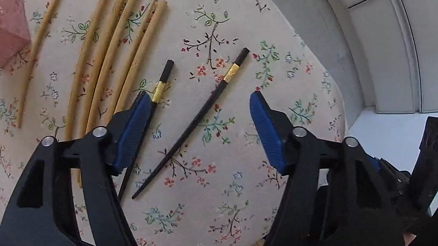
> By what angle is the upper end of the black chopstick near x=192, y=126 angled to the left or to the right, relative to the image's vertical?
38 degrees to the right
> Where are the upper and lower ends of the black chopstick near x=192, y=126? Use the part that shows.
x=247, y=48 and x=132, y=198
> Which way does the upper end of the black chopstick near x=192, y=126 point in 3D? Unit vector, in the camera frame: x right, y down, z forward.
x=0.58, y=-0.82, z=-0.01
